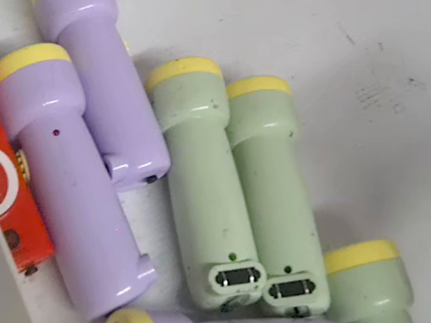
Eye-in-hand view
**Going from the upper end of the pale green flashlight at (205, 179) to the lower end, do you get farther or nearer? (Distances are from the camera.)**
nearer

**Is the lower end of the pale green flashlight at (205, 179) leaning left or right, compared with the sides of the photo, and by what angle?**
10° right

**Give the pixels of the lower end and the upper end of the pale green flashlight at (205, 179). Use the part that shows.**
(228, 310) and (183, 57)

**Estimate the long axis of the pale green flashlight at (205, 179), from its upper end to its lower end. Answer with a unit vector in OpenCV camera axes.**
(0.18, 0.92, -0.34)

